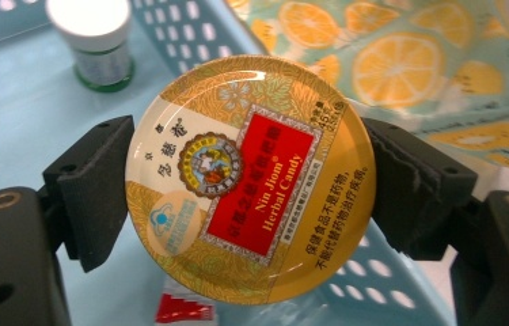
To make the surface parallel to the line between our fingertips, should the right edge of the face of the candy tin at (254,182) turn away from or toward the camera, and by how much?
0 degrees
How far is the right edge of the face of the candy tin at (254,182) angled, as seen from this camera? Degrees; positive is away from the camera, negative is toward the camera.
6
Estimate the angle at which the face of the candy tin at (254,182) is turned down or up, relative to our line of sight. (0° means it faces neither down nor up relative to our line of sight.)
down by 5 degrees
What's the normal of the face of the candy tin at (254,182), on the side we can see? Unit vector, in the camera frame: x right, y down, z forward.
(0.11, 0.02, -0.99)
